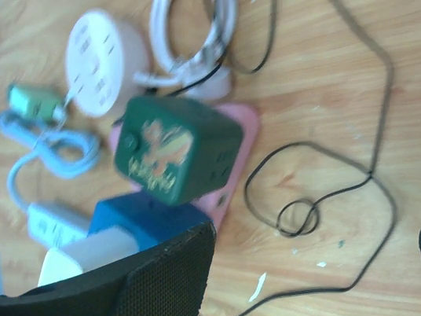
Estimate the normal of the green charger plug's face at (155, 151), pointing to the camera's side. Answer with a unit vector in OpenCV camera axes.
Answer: x=-0.64, y=0.11, z=-0.76
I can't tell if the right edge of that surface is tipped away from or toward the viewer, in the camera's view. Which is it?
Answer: toward
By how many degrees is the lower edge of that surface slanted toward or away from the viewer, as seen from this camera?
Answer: 9° away
